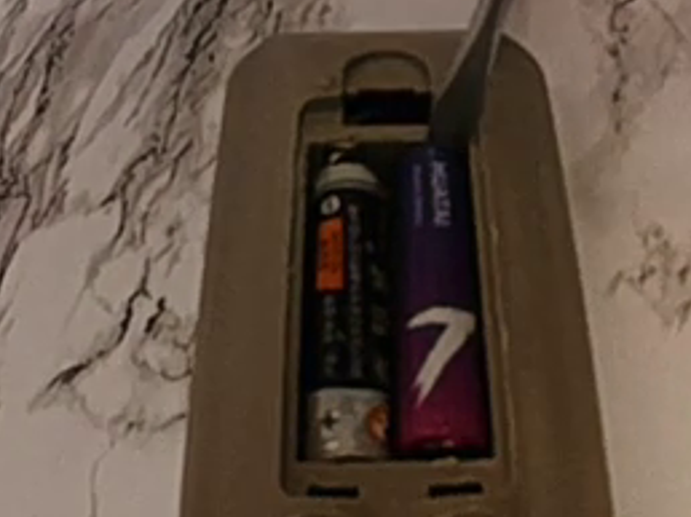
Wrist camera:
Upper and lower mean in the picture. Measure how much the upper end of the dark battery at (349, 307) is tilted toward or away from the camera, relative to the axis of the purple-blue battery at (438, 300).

0°.

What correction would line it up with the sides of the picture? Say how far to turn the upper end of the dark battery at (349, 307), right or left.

0°.

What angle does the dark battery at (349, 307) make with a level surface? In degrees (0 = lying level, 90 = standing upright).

3°.

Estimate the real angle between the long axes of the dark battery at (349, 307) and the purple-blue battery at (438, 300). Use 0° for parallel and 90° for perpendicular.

1°.

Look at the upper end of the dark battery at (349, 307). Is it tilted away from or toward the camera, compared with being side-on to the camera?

Away.

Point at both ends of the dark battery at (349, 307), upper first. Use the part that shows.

(350, 154) and (349, 460)

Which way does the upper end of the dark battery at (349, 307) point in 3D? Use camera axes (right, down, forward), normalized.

x=0.01, y=-0.84, z=0.54

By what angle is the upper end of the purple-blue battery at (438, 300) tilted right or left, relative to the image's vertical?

Left by 2°.

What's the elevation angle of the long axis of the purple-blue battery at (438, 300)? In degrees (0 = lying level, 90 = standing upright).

3°.

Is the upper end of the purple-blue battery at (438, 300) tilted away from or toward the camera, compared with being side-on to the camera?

Away.

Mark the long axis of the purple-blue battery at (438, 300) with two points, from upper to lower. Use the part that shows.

(431, 145) and (444, 455)

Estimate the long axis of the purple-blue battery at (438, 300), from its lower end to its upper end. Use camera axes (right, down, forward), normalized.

x=0.02, y=-0.84, z=0.54

